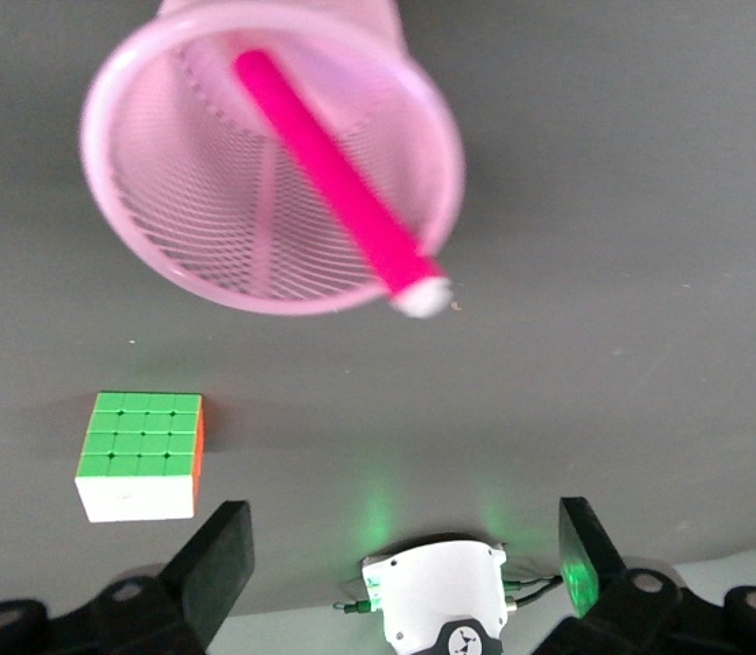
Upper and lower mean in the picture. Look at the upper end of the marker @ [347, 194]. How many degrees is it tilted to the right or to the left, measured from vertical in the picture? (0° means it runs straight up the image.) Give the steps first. Ends: upper [242, 53]; lower [435, 313]
Result: 37 degrees left
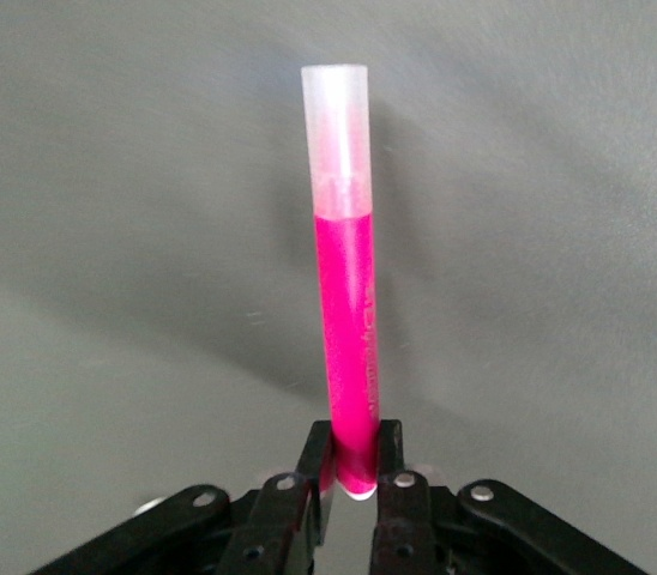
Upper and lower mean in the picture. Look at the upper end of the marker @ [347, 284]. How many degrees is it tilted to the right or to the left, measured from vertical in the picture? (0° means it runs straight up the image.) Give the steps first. Ends: upper [335, 65]; lower [360, 499]
Result: 3 degrees left
